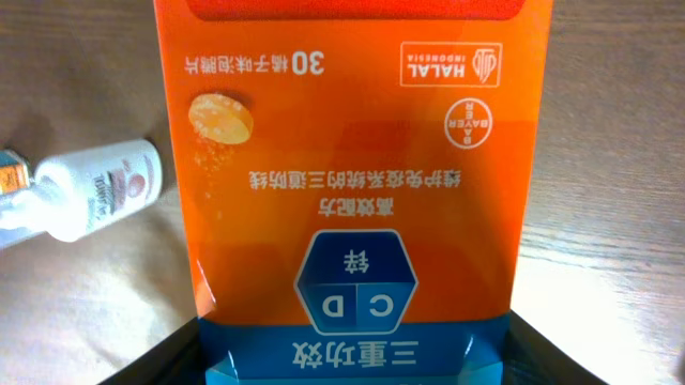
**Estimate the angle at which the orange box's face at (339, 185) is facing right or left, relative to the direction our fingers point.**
Right by 1°.

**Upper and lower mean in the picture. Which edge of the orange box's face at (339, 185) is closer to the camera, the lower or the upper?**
Upper.

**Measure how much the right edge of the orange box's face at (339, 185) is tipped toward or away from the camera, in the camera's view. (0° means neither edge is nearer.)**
0°.

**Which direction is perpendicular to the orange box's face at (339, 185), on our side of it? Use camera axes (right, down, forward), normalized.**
[0.01, 0.18, -0.98]

